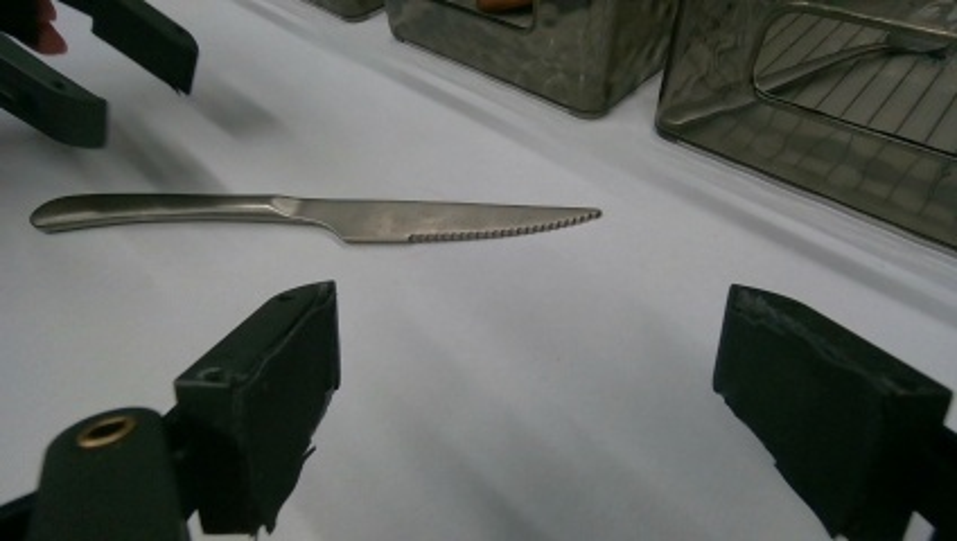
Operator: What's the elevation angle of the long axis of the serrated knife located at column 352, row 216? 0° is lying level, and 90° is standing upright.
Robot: 2°
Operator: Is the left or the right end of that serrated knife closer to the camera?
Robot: Right
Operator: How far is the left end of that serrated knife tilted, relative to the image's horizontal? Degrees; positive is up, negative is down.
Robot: 3
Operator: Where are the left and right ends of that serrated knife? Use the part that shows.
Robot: column 31, row 200 and column 598, row 228
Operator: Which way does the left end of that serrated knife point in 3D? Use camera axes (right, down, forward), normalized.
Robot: [-0.99, -0.06, 0.12]
